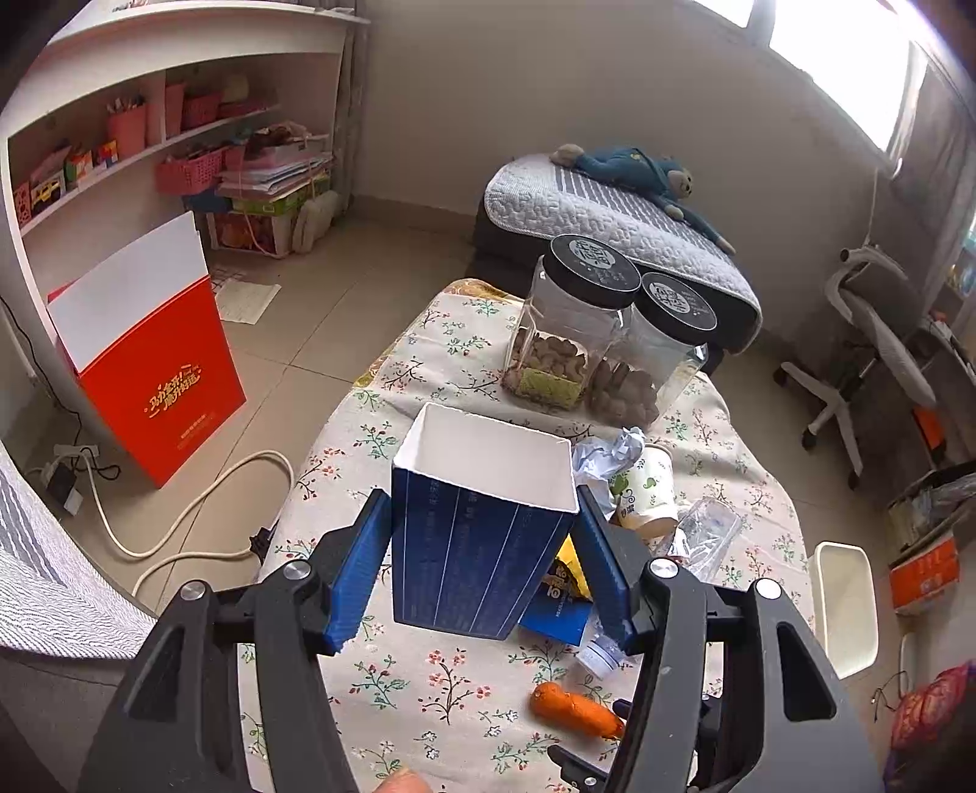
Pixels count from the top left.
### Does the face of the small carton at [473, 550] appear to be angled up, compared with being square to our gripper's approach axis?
Nope

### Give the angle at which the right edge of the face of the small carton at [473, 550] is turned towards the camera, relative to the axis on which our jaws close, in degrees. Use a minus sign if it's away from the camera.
5

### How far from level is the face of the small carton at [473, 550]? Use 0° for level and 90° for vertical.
70 deg

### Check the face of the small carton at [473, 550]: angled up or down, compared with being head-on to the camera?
Down

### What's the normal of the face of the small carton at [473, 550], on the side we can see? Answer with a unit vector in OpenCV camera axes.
[-0.07, 0.46, -0.89]

